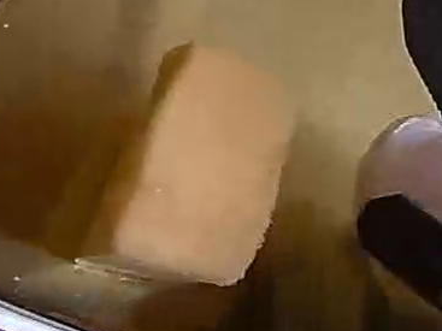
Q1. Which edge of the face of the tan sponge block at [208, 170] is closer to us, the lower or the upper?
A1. the lower edge

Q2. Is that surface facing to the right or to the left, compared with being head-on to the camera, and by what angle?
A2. to the right by 29°

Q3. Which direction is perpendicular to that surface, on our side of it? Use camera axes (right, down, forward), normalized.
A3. [0.48, -0.21, -0.85]

